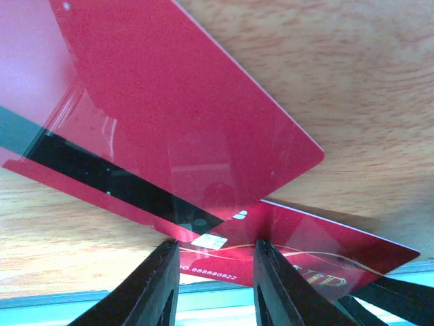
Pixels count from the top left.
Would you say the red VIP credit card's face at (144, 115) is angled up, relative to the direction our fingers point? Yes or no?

No.

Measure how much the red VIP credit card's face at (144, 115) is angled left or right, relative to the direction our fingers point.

Right by 5°.

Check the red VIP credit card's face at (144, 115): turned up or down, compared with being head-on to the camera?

Down.

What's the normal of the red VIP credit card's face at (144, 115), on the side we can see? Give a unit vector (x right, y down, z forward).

[0.08, 0.70, -0.71]

